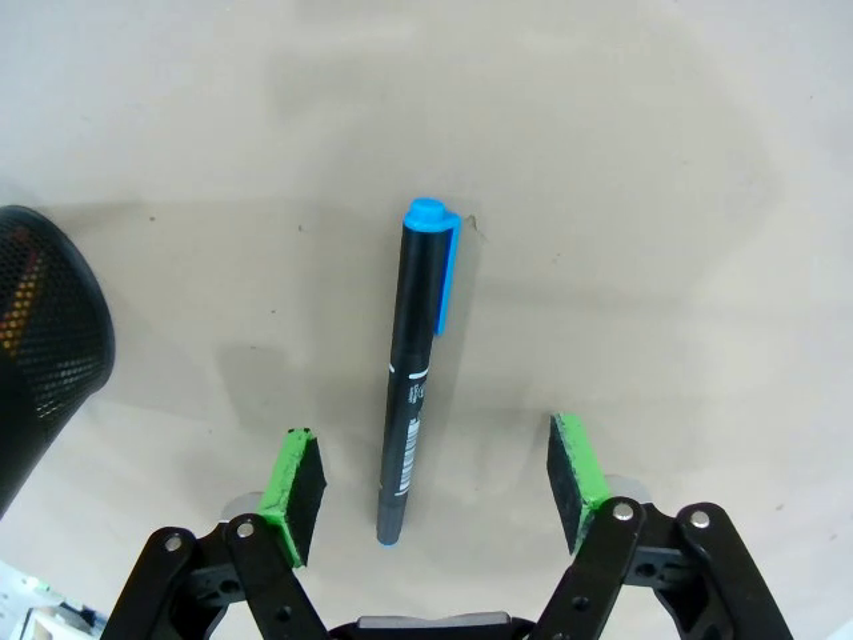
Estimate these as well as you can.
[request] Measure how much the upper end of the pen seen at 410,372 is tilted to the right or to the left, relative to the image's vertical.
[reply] right by 8 degrees
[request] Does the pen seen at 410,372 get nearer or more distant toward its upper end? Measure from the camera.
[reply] nearer
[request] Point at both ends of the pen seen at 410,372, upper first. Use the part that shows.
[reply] 435,199 and 386,544
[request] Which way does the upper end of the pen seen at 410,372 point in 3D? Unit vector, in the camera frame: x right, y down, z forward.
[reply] [0.13, -0.86, -0.50]
